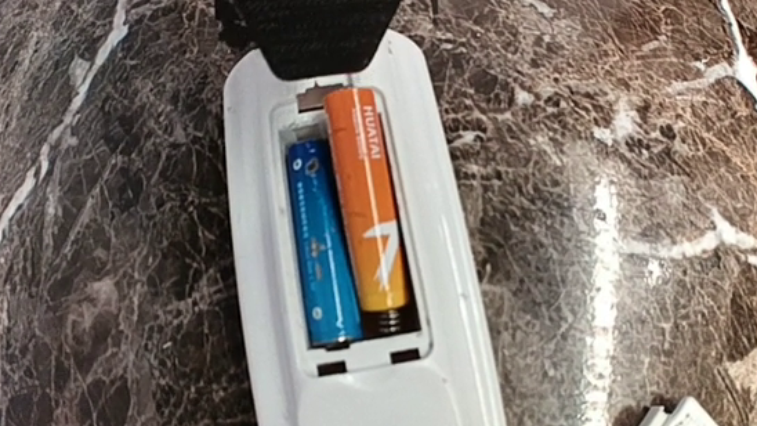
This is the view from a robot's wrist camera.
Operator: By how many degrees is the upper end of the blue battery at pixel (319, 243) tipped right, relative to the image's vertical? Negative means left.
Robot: -9
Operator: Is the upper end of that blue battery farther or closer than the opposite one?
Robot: Farther
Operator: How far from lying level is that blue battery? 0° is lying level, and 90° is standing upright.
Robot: 2 degrees
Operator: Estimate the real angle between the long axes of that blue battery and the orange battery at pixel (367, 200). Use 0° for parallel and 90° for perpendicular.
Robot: 11 degrees
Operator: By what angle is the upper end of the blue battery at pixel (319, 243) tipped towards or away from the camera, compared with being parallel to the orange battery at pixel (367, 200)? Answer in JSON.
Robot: {"direction": "away", "degrees": 11}
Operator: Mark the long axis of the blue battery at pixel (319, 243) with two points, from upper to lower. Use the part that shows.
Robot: (304, 139) and (336, 346)
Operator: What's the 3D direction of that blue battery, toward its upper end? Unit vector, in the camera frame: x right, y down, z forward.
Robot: [-0.18, -0.94, 0.28]
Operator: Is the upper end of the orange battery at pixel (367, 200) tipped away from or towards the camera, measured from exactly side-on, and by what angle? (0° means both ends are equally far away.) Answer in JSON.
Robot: {"direction": "away", "degrees": 8}
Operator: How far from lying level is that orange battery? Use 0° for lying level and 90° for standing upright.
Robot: 13 degrees
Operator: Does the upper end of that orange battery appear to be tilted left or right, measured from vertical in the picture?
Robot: Left
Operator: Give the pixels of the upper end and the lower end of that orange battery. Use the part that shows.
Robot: (350, 88) and (384, 313)
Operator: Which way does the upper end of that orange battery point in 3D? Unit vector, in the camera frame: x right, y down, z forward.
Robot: [-0.15, -0.98, 0.10]
